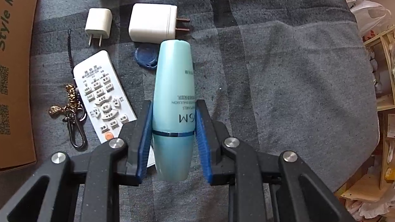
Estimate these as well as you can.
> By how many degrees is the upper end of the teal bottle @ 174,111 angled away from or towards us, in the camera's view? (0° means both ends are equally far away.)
4° towards
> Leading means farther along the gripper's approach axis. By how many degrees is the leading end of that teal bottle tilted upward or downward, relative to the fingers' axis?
63° up
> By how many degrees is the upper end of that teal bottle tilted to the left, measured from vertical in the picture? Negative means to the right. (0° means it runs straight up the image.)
-1
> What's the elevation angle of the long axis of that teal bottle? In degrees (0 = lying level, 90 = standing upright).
6°
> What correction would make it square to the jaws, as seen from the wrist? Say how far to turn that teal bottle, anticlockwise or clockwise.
0°
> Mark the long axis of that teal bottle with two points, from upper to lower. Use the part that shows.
175,39 and 173,182
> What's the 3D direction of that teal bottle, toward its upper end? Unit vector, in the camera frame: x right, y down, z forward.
[0.00, -1.00, -0.07]
